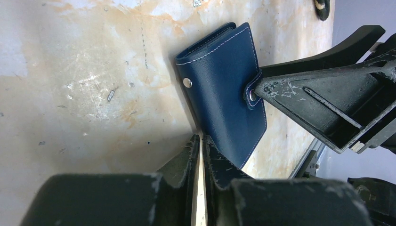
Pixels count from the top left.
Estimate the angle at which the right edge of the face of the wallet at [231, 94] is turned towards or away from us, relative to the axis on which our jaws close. Away by 46 degrees
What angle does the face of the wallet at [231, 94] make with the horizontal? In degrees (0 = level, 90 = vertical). 2 degrees
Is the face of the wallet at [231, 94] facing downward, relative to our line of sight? Yes
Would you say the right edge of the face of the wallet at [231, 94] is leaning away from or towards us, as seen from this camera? Away
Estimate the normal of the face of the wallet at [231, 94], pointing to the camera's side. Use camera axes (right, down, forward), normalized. (0.72, 0.14, -0.69)
